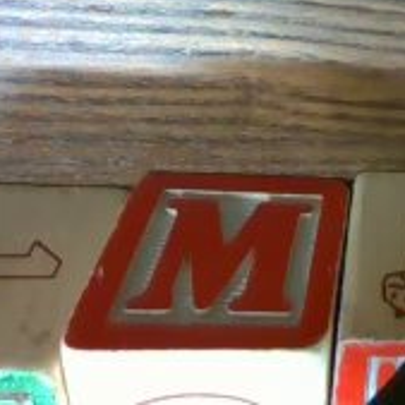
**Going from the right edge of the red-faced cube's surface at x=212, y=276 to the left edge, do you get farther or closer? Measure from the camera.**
Farther.

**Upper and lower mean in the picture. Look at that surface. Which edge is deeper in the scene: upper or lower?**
Upper.

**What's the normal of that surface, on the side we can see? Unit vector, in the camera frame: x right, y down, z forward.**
[-0.10, -0.74, -0.67]

